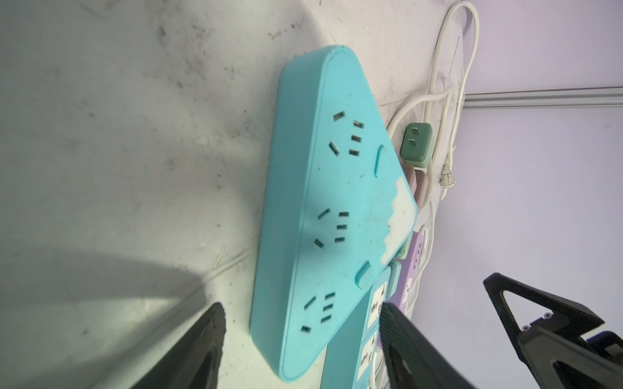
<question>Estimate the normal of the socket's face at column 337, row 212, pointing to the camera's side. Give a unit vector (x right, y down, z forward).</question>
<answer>x=0.64, y=0.21, z=-0.74</answer>
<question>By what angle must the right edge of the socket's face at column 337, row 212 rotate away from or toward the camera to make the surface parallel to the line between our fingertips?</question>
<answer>turn it toward the camera by 38 degrees</answer>
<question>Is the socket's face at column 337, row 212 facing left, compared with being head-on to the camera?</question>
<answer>no</answer>
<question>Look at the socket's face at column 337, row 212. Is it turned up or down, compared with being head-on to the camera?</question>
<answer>down</answer>
